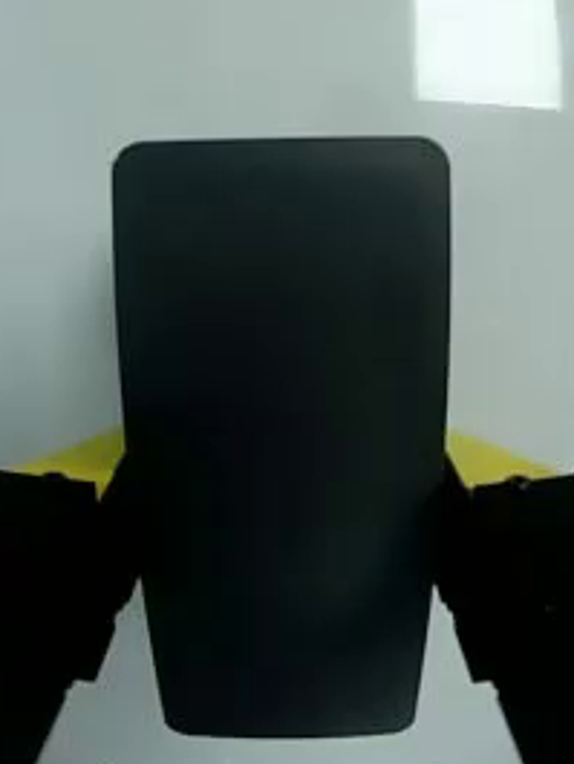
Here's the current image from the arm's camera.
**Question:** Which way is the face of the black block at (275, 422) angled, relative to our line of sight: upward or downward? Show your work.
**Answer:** Normal (right, down, forward): (0.03, 0.26, -0.97)
Result: Downward.

